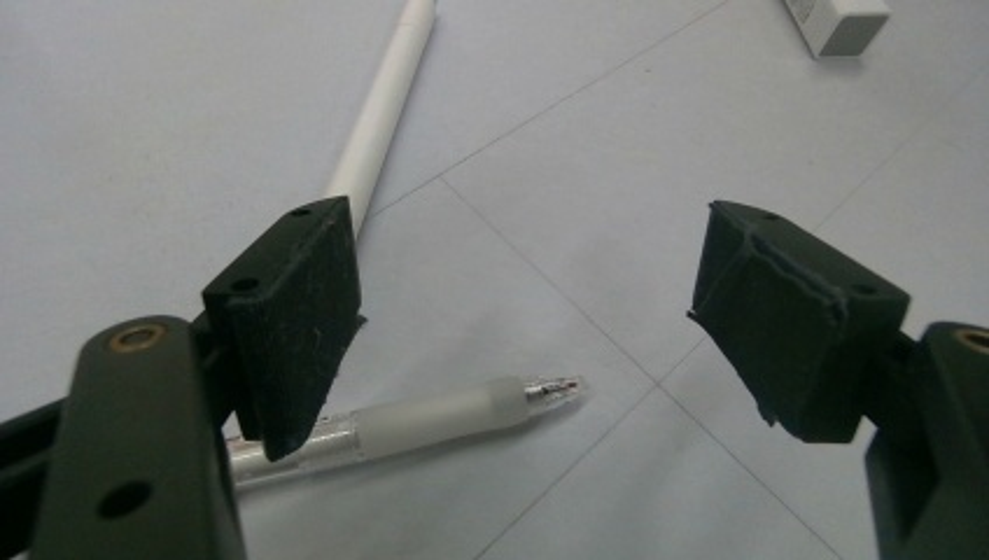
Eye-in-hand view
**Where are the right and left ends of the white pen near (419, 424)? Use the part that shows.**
(584, 382) and (231, 470)

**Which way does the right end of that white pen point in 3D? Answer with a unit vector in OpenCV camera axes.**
(0.97, -0.22, 0.12)

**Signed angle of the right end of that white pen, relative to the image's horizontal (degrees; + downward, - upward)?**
-14

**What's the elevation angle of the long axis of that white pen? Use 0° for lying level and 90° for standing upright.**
1°

